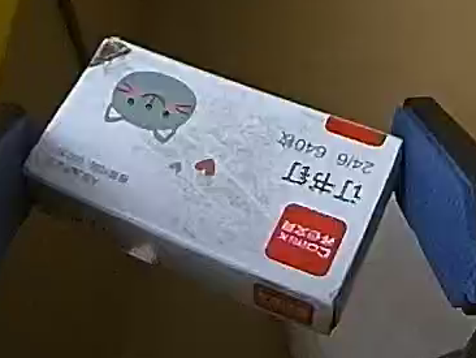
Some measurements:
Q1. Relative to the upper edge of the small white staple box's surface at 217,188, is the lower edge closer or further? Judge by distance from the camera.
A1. Closer

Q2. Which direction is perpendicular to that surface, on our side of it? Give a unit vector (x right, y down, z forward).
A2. x=-0.04, y=-0.49, z=-0.87

